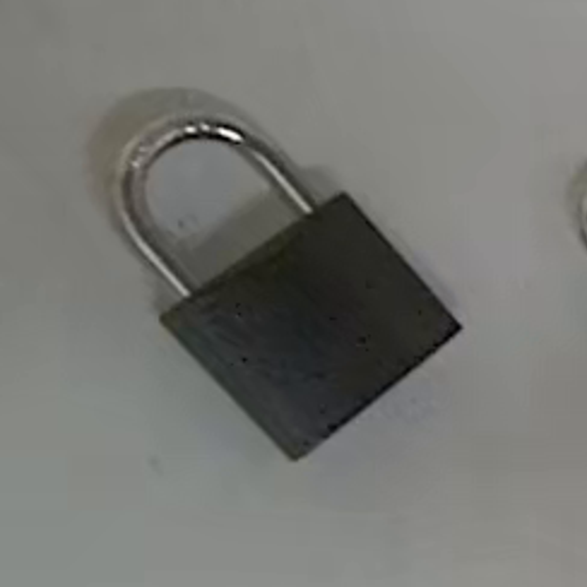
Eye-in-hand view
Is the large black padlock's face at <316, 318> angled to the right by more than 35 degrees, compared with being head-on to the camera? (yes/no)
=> No.
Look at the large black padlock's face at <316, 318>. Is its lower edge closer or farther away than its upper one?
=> Closer.
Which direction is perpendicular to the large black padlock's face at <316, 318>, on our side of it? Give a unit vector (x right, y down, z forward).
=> (0.26, -0.18, -0.95)
